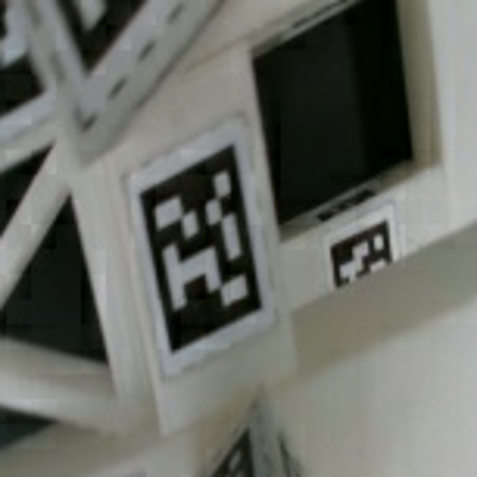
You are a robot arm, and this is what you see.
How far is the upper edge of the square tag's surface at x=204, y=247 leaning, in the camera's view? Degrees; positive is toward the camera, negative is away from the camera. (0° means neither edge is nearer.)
11

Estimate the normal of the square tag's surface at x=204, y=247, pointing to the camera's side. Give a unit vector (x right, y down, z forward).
(0.03, 0.18, -0.98)

